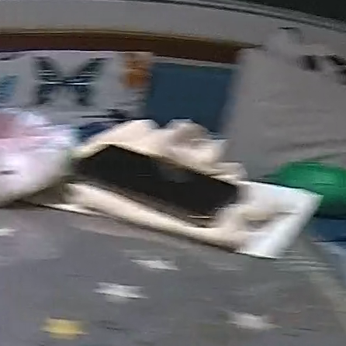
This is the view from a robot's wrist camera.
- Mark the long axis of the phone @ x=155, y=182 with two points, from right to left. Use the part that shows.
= x=232, y=211 and x=78, y=156
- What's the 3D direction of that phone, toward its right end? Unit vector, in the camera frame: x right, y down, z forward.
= (0.83, 0.30, -0.48)
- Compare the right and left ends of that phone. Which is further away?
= the left end
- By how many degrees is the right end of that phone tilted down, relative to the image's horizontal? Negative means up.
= 20
